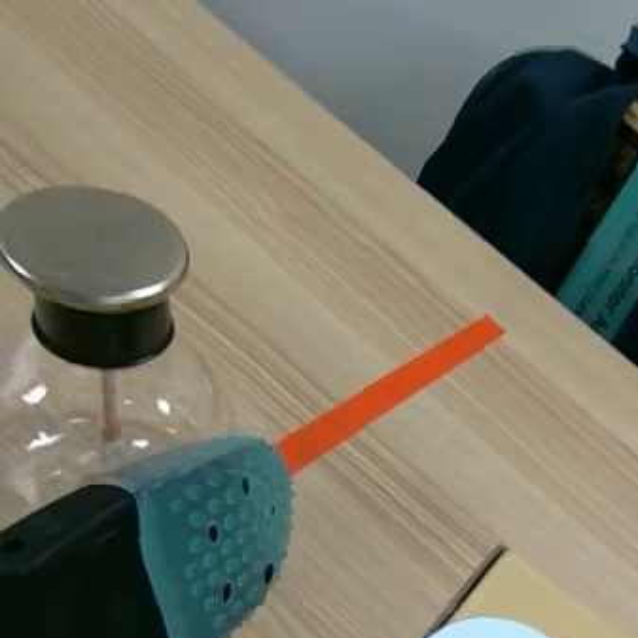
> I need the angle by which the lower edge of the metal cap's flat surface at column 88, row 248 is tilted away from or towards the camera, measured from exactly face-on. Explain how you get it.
Normal (right, down, forward): (0.16, -0.66, -0.73)
Result: 46° towards
